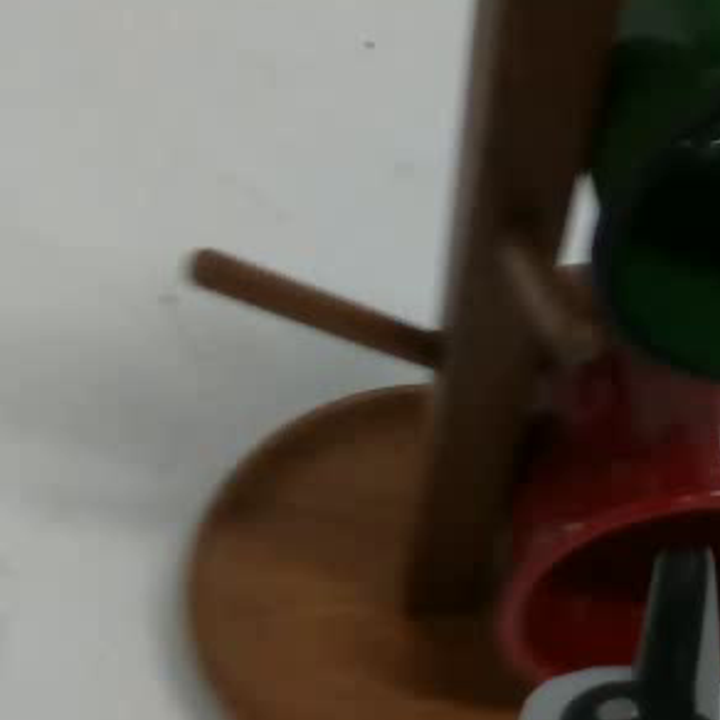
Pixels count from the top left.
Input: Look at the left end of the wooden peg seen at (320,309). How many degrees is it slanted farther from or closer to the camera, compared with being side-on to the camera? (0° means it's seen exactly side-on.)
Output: 25 degrees closer
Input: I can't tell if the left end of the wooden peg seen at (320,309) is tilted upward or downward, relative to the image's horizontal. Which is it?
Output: up
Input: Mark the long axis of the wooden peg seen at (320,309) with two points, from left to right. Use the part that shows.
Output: (191,260) and (442,356)
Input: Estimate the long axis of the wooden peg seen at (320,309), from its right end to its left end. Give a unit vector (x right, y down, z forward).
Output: (-0.84, -0.32, -0.45)
